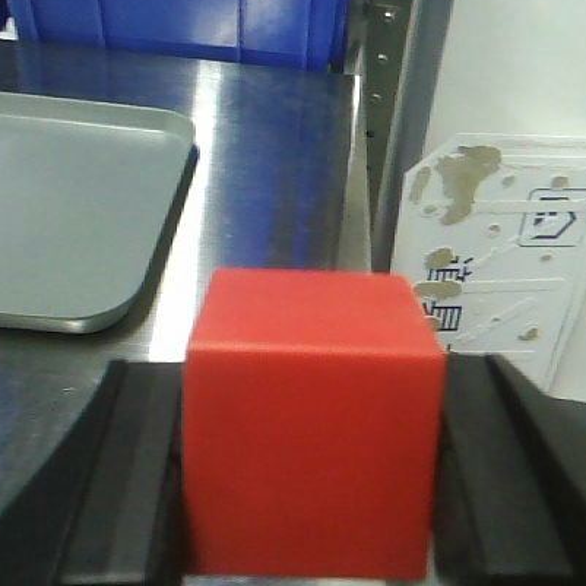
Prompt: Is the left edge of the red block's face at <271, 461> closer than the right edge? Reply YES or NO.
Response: YES

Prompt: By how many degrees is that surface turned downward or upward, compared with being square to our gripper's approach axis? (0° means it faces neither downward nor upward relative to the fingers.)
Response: 4° up

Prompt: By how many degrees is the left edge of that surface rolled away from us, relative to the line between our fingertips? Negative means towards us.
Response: -11

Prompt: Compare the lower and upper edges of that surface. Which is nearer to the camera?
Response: Upper

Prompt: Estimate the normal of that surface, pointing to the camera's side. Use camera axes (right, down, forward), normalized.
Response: [0.19, 0.40, -0.90]

